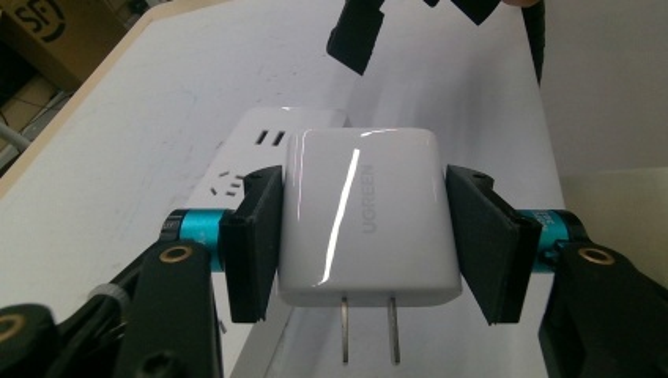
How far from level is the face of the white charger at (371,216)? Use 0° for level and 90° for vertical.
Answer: 18 degrees
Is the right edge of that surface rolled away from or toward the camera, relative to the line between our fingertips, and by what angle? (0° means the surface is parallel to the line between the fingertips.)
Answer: toward the camera by 1 degree
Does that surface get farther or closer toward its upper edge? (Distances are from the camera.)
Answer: farther
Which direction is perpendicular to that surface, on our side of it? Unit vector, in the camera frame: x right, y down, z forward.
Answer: [-0.02, -0.47, -0.88]
